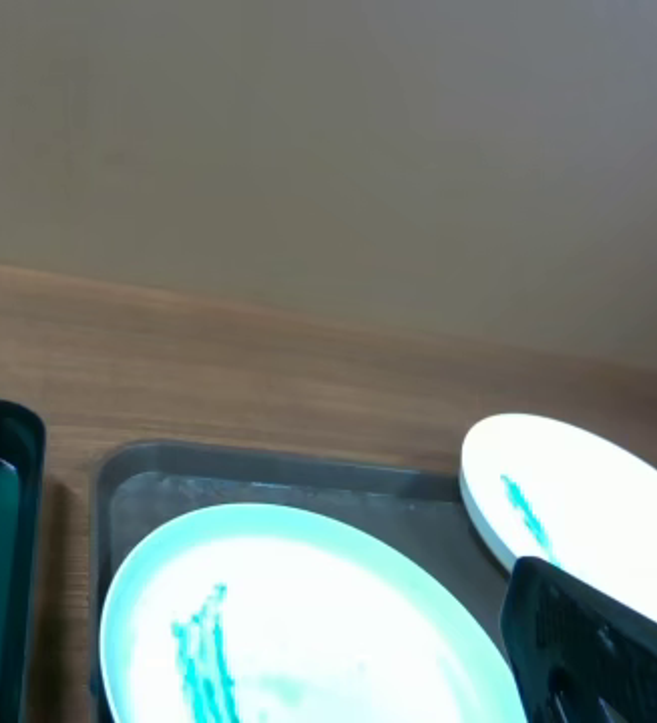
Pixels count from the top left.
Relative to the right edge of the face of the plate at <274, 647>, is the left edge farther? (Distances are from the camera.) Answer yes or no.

No.

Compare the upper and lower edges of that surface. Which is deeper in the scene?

Upper.

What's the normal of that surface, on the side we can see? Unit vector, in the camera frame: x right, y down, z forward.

x=0.34, y=-0.82, z=-0.46

